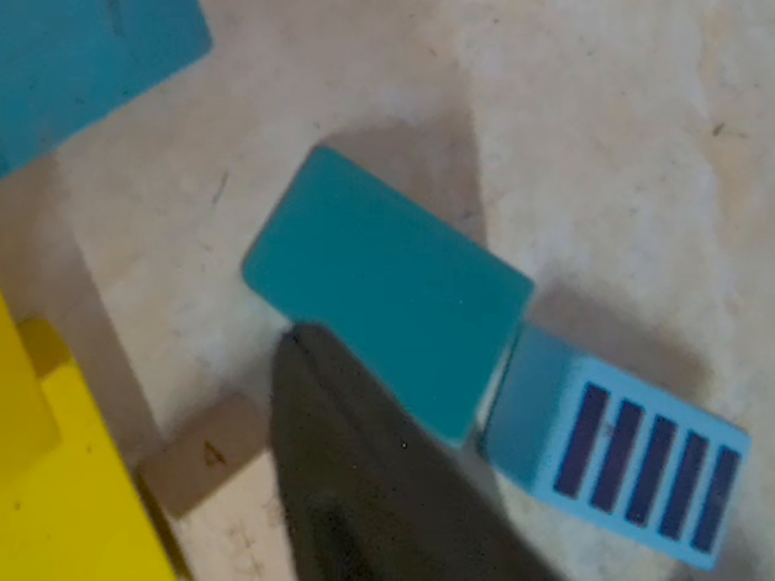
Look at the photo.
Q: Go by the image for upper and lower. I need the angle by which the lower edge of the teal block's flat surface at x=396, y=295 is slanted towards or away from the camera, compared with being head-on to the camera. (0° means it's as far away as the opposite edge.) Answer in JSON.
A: {"direction": "towards", "degrees": 4}
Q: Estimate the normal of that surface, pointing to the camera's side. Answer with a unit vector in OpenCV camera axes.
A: x=0.11, y=-0.08, z=-0.99
